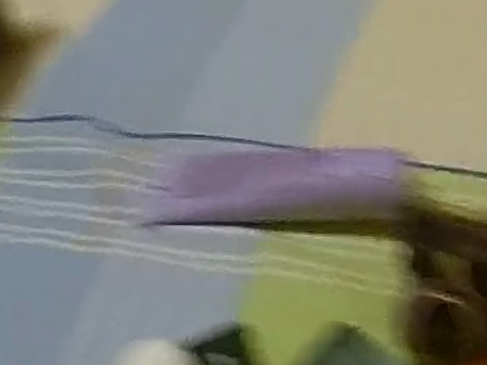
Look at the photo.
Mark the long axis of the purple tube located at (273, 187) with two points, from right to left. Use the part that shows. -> (407, 183) and (139, 194)
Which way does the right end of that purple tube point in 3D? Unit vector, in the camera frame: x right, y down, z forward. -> [0.91, -0.05, -0.42]
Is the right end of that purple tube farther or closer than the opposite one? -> Closer.
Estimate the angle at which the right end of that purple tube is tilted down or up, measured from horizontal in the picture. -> 2° up.
